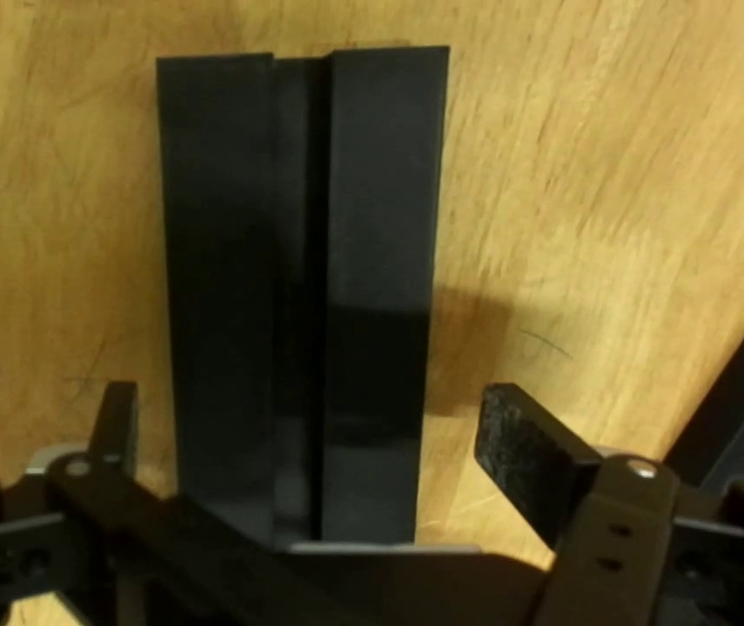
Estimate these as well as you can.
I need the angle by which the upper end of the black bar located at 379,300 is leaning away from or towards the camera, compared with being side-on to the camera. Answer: 18 deg towards the camera
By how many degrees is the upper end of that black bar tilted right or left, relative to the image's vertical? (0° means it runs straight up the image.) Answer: 2 deg right
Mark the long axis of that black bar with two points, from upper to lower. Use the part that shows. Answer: 387,47 and 371,545
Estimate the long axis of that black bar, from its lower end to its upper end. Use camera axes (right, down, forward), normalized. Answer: x=0.03, y=-0.96, z=-0.28
